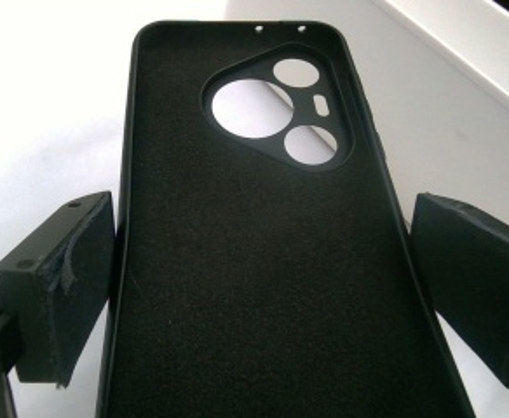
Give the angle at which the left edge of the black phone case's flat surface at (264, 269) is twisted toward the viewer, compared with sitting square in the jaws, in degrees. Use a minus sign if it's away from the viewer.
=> 2
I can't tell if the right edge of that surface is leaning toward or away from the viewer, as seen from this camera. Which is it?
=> Away.
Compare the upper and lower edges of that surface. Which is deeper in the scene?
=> Upper.
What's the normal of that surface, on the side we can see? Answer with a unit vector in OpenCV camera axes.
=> (0.11, -0.45, -0.89)
